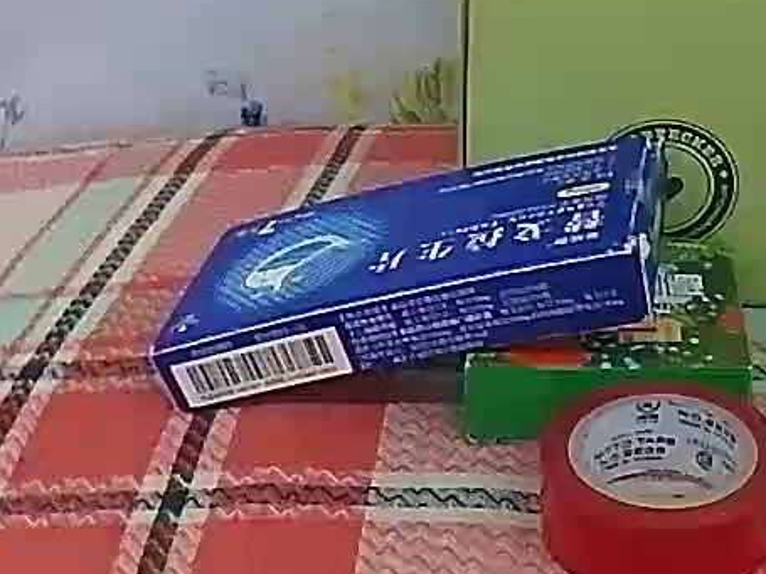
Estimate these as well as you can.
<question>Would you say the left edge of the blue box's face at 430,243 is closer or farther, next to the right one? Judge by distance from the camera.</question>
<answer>Farther.</answer>
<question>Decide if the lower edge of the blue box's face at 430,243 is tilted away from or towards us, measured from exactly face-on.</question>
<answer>Towards.</answer>
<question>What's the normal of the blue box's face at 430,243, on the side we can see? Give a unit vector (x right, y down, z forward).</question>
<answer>x=-0.34, y=-0.83, z=-0.45</answer>
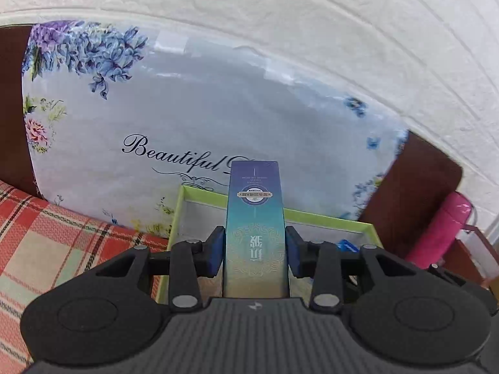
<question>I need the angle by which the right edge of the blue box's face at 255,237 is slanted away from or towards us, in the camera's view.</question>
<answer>Away by 1°.</answer>
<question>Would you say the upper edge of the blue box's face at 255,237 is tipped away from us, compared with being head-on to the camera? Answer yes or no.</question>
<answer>Yes.</answer>
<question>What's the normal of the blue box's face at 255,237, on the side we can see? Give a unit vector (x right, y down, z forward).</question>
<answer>x=-0.01, y=-0.57, z=-0.82</answer>
